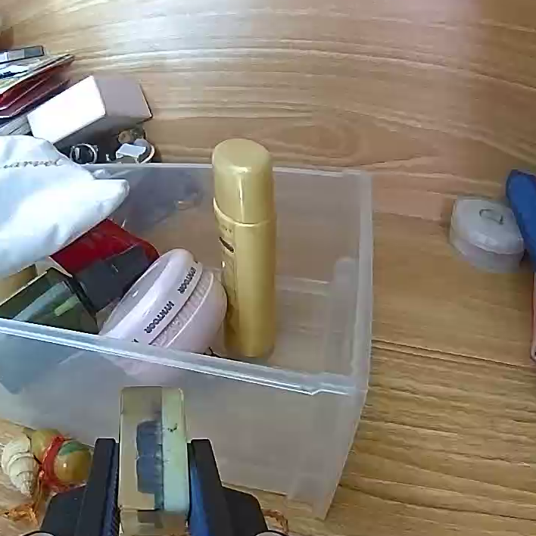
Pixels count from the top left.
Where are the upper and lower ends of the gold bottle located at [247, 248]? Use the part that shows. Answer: [239, 138] and [251, 359]
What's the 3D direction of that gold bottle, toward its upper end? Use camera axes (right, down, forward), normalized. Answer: (-0.01, -0.87, -0.50)
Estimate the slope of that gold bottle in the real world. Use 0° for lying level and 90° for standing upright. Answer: 86 degrees.
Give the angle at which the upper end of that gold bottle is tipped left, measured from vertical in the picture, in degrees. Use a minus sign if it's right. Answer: 3
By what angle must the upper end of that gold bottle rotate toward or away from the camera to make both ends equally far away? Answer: Turn it away from the camera by 29 degrees.
